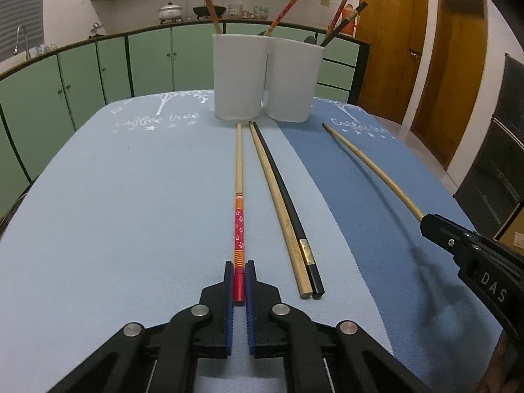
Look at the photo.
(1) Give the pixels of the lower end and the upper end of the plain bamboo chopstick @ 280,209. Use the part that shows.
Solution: 307,297 and 249,121
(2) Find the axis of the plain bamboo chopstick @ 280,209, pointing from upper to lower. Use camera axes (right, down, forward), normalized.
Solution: [0.18, 0.67, -0.72]
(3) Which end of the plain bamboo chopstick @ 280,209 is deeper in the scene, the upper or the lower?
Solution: the upper end
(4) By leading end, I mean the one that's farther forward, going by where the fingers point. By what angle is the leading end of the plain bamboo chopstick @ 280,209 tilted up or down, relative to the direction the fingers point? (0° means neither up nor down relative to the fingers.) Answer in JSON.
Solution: {"direction": "up", "degrees": 31}
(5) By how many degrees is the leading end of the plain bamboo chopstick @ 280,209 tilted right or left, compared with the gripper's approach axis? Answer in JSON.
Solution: {"direction": "left", "degrees": 7}
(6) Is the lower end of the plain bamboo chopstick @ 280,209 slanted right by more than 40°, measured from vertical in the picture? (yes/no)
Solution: no
